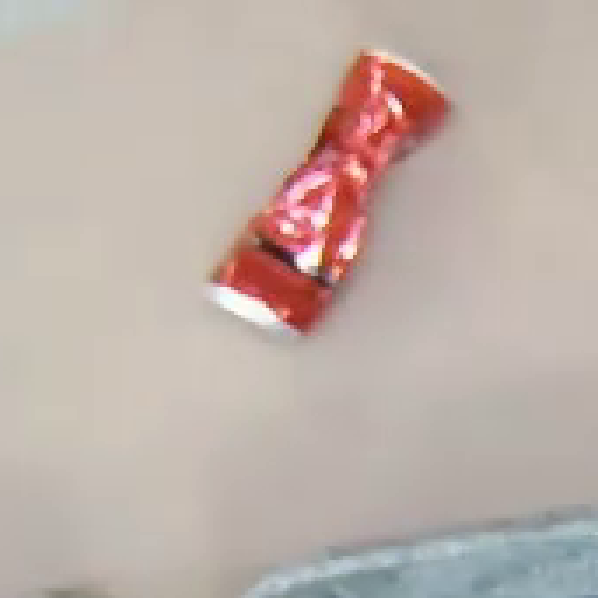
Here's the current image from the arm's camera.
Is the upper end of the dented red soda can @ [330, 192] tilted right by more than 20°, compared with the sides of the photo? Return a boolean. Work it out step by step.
Ends: upper [412, 66]; lower [255, 323]
Result: True
